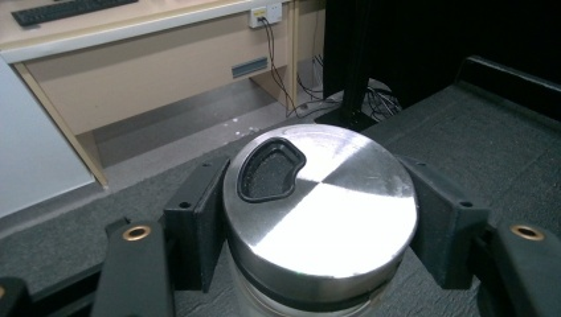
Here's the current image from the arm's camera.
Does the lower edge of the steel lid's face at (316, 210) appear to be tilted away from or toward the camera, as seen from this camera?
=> Toward.
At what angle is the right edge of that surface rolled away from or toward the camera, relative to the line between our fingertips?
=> 0°.
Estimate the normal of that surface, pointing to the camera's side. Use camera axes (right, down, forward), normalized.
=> (-0.01, -0.68, -0.73)
